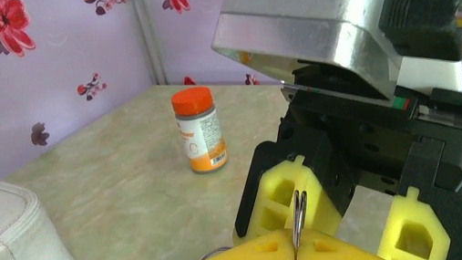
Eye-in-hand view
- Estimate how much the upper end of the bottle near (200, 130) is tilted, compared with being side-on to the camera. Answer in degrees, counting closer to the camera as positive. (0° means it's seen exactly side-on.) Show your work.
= Ends: upper (190, 87); lower (210, 172)
Axis, lower to upper (right, down, forward): [-0.18, -0.90, -0.39]
Result: 23
